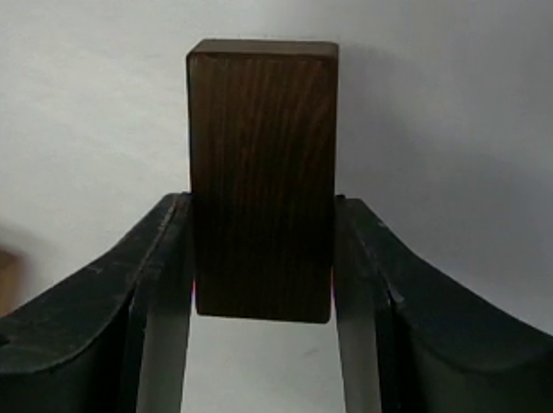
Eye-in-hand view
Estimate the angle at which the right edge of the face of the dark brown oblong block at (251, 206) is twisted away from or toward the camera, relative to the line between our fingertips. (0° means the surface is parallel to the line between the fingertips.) toward by 7°
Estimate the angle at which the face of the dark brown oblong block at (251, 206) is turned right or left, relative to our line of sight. left by 10°
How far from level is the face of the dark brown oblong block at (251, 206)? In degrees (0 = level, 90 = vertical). 6°
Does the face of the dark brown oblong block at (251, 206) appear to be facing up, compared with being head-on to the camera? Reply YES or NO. NO
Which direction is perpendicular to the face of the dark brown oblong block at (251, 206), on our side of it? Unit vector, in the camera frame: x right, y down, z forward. [-0.13, 0.43, -0.89]
